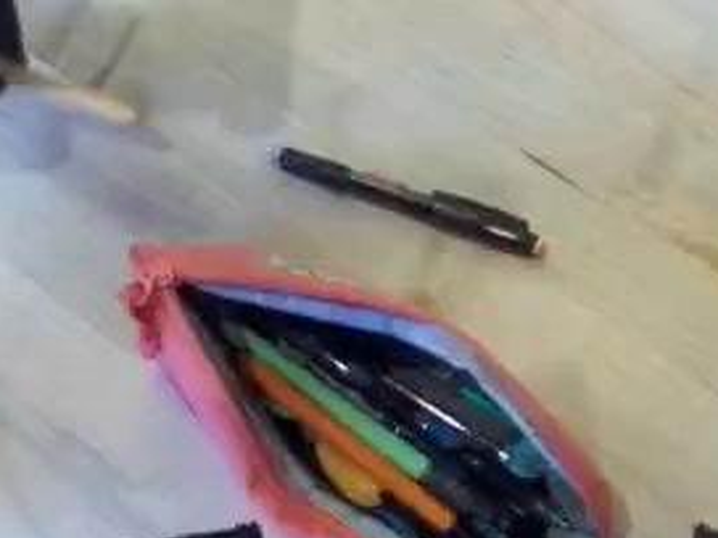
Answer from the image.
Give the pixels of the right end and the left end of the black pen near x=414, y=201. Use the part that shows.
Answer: x=546, y=243 and x=277, y=157
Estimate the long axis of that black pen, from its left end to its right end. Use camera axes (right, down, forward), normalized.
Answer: (0.90, 0.29, -0.32)
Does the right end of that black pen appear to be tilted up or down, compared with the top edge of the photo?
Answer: down
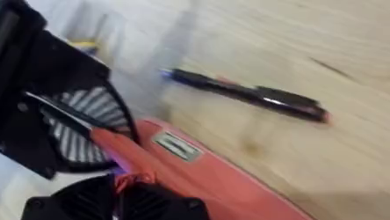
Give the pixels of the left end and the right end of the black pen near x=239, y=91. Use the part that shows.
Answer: x=160, y=71 and x=331, y=115
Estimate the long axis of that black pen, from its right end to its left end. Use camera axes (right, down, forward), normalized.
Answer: (-0.91, -0.30, 0.28)
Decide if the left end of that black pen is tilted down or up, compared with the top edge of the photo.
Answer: up
